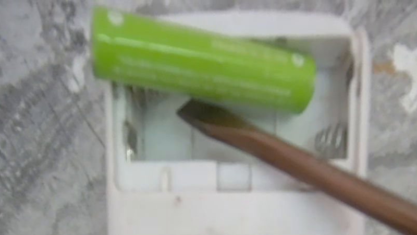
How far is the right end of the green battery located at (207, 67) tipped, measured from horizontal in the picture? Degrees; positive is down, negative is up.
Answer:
12
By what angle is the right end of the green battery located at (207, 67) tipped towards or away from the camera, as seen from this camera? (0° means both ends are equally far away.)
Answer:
away from the camera by 5 deg
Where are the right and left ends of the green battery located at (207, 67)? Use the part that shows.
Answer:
(314, 89) and (91, 42)
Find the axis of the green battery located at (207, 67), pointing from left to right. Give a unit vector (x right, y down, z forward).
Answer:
x=0.99, y=0.13, z=0.09
